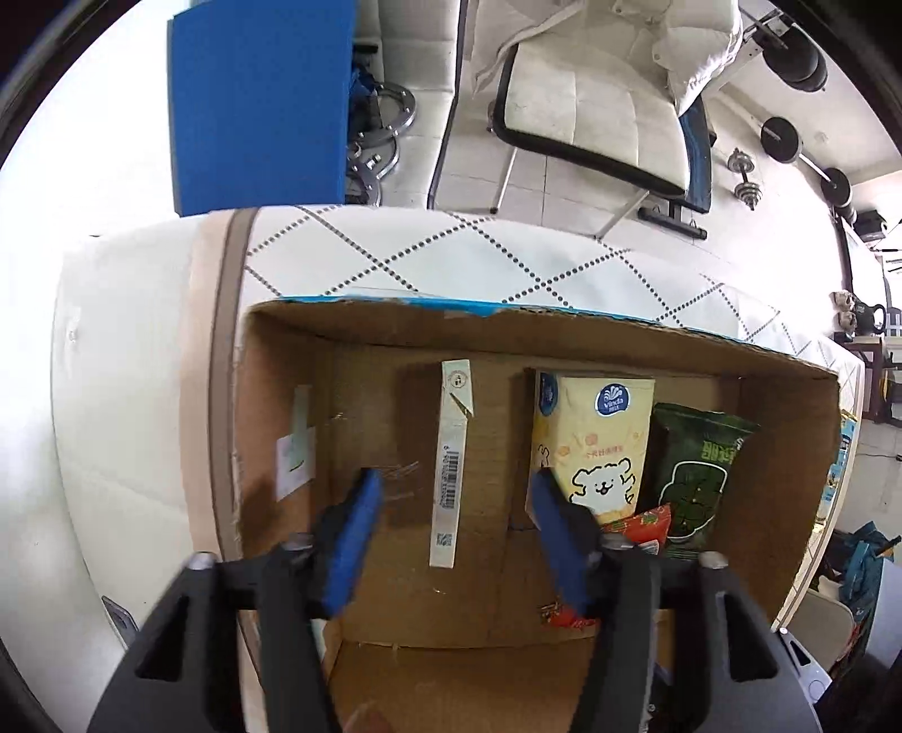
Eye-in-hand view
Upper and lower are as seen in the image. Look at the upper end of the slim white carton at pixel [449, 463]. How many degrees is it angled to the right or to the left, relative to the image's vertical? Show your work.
Ends: upper [457, 358]; lower [441, 568]
Result: 4° right

